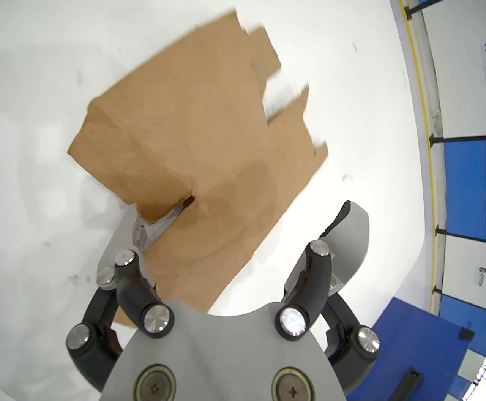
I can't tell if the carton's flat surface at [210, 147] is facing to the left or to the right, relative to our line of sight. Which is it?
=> to the right
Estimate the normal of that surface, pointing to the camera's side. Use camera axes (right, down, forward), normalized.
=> [0.51, 0.13, -0.85]
